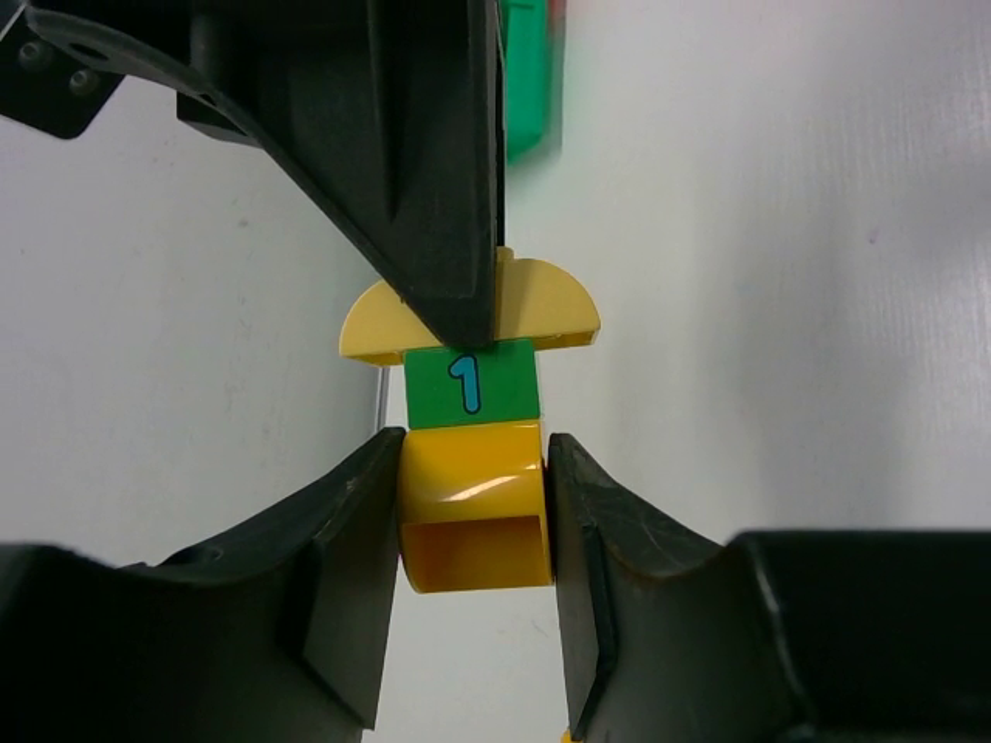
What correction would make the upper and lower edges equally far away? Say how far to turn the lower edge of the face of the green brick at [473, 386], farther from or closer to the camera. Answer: Turn it 3 degrees farther from the camera.
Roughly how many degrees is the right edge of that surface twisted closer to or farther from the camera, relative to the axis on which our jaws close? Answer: 6 degrees closer.
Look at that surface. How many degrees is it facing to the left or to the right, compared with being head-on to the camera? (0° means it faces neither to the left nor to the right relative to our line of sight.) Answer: 9 degrees left.
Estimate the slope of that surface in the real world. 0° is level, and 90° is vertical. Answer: 42 degrees.
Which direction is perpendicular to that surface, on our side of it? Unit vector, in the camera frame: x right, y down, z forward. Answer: x=-0.12, y=-0.08, z=-0.99
